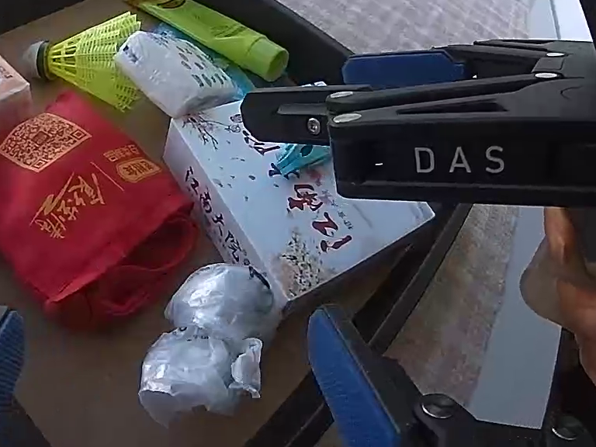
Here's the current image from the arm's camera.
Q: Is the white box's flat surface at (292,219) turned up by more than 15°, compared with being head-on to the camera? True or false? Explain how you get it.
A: Normal (right, down, forward): x=0.35, y=-0.52, z=-0.78
Result: True.
